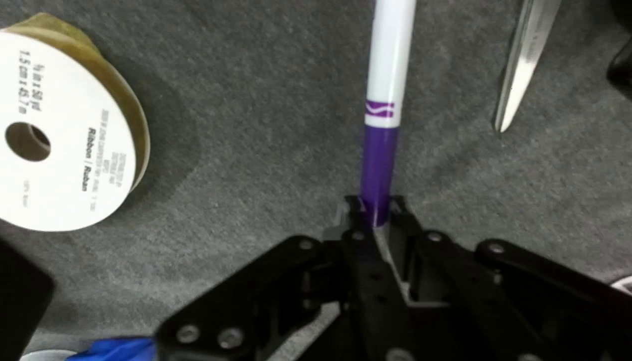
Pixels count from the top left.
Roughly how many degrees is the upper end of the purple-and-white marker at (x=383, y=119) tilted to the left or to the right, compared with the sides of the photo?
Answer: To the right by 5°
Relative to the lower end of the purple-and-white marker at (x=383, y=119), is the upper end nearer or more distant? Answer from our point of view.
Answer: Nearer
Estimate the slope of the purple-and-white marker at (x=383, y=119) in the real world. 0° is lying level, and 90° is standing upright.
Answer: 2°
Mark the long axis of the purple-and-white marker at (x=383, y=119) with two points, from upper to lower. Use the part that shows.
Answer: (x=392, y=0) and (x=374, y=225)
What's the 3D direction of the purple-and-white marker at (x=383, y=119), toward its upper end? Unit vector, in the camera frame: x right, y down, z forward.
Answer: (0.00, -0.89, -0.45)
